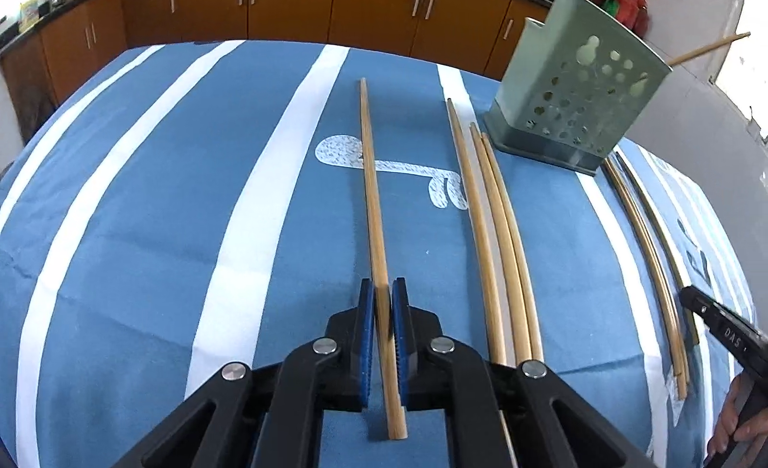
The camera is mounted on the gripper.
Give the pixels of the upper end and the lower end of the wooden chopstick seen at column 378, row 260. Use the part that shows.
column 362, row 78 and column 396, row 439
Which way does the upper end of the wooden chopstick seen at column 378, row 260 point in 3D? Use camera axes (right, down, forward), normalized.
[-0.09, -0.82, 0.56]
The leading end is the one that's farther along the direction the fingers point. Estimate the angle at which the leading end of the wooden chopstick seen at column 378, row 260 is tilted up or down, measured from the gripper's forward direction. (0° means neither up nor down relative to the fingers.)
Up by 36 deg
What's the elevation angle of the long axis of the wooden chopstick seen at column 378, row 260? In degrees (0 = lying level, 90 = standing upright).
0 deg
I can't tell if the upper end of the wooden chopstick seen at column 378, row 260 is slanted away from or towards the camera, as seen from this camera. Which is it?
Away
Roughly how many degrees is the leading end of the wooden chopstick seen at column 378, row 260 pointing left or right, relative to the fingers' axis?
Left by 6 deg
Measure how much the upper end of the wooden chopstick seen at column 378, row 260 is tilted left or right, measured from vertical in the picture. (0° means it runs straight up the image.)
Left by 5 deg
